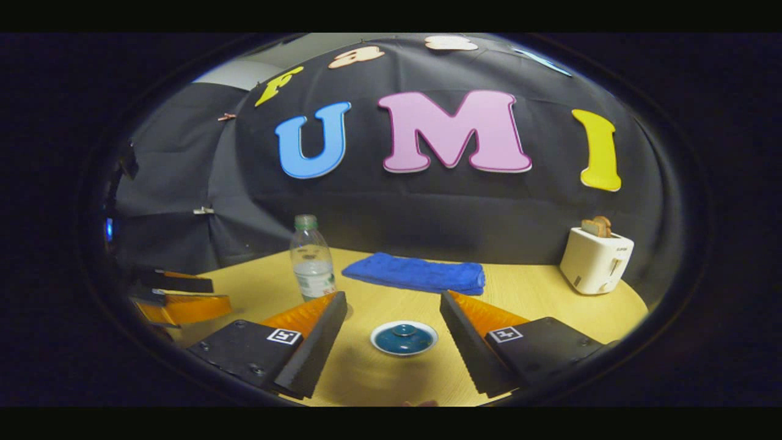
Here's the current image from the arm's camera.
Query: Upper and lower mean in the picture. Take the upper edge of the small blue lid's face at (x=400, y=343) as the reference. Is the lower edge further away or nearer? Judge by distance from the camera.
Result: nearer
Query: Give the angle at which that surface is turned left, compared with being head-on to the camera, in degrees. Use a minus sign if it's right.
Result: 0
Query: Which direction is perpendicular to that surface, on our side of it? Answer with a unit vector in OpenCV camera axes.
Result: (-0.03, -0.93, -0.38)
